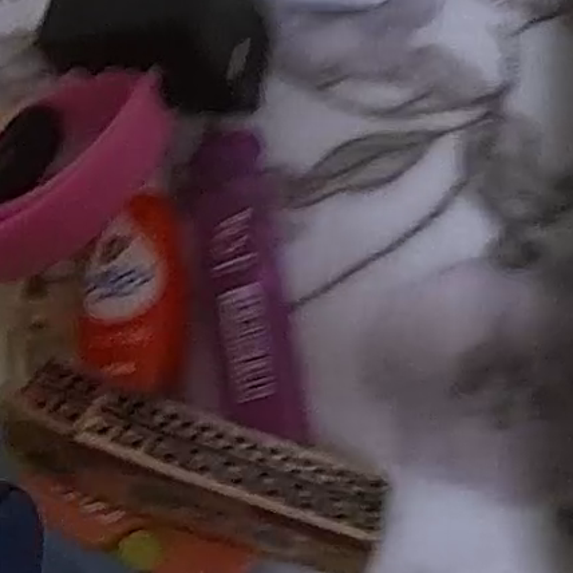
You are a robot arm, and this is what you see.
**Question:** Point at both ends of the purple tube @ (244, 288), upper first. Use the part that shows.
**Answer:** (215, 127) and (277, 448)

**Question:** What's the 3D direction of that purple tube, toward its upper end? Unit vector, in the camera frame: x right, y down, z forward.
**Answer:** [-0.19, -0.90, 0.39]

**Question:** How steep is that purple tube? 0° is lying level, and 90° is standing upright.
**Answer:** 1 degree

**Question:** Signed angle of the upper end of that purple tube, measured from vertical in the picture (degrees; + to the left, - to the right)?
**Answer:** 11

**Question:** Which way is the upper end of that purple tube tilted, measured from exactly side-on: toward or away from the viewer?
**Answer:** away

